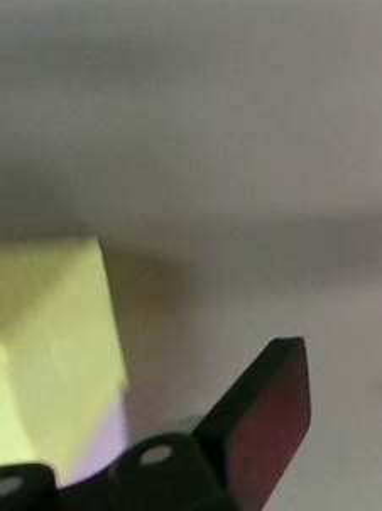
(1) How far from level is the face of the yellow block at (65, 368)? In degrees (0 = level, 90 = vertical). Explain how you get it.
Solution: Normal (right, down, forward): x=0.95, y=-0.08, z=-0.30
Up: x=-0.27, y=0.46, z=-0.84
Result: 87 degrees
